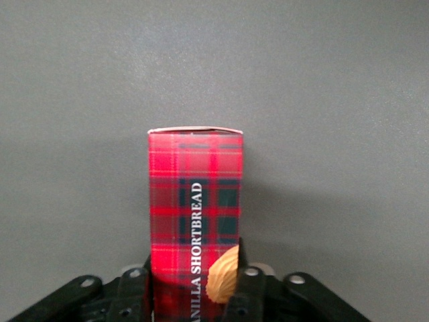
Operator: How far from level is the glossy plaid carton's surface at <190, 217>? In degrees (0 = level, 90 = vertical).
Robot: 2 degrees
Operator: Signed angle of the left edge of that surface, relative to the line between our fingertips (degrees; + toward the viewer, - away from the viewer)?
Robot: -1
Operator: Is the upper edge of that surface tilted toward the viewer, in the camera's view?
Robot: Yes
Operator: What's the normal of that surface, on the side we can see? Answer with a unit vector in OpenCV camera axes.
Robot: x=-0.01, y=0.12, z=-0.99
